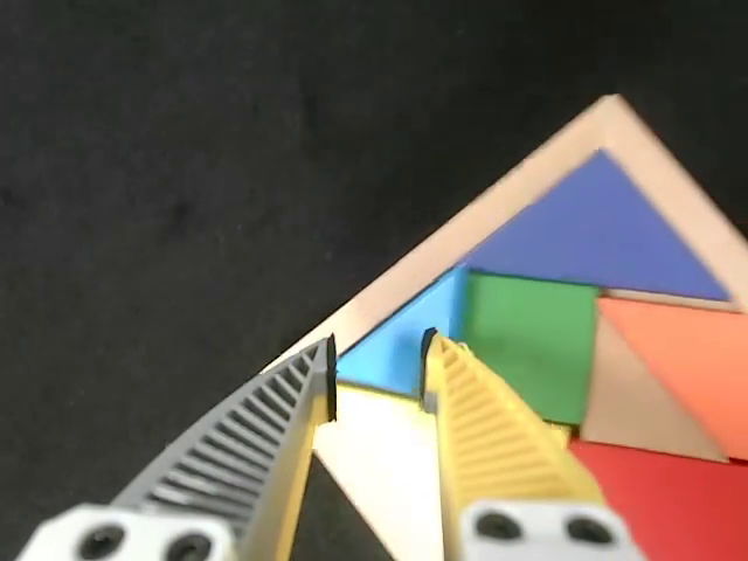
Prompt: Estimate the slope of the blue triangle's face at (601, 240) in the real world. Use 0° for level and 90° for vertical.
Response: 2 deg

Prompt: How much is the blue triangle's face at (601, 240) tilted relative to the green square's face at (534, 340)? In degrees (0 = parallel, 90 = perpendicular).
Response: 2 deg

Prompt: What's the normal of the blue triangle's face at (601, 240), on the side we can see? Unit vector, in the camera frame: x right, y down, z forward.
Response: x=-0.16, y=0.02, z=-0.99

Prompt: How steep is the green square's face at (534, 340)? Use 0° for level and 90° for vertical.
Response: 4 deg

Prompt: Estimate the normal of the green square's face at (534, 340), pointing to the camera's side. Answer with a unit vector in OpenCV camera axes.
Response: x=-0.19, y=0.02, z=-0.98

